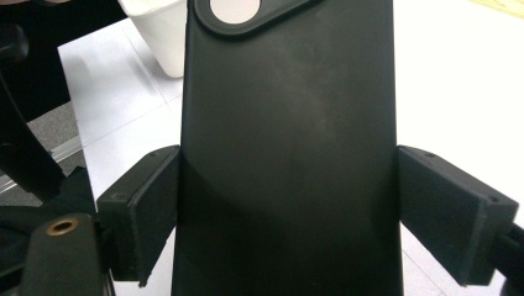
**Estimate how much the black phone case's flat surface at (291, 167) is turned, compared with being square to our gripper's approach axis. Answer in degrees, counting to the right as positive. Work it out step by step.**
Normal (right, down, forward): [0.01, -0.02, -1.00]
Fingers: [-0.01, -0.31, 0.95]
Result: 0

